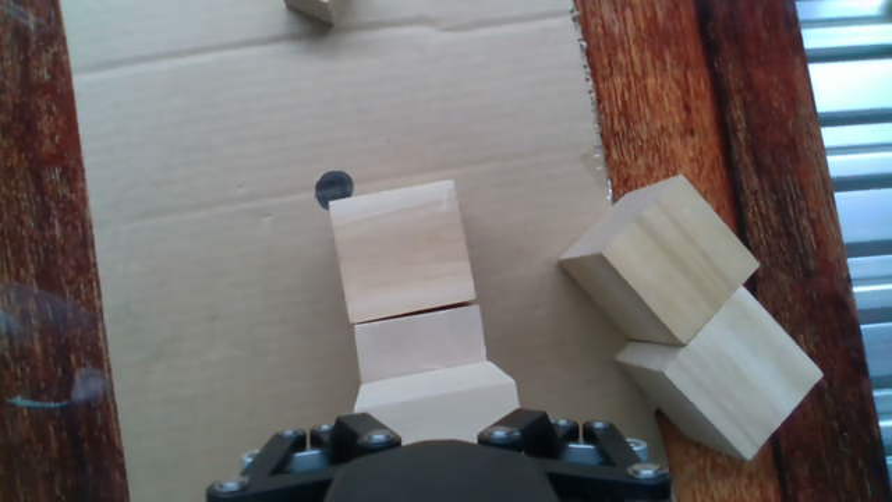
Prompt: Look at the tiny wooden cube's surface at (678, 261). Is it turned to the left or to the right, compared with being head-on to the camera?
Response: right

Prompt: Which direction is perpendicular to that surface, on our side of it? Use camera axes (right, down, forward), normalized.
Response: x=0.15, y=-0.08, z=-0.99

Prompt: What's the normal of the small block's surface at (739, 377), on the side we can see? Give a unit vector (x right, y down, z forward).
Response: x=0.13, y=-0.08, z=-0.99

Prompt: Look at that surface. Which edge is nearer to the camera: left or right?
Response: left

